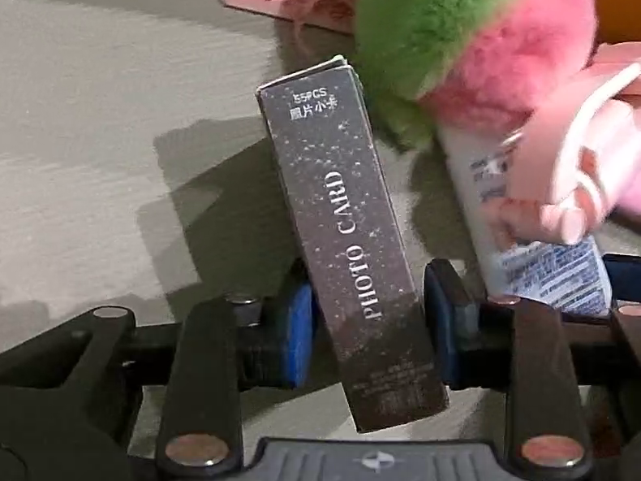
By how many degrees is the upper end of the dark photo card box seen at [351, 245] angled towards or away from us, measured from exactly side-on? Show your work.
Ends: upper [305, 65]; lower [401, 423]
Axis, lower to upper (right, down, forward): x=-0.25, y=-0.97, z=0.01
Result: 1° towards us
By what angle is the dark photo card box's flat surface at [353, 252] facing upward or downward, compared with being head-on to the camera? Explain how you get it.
Normal (right, down, forward): x=-0.10, y=0.02, z=-0.99
Result: 2° downward
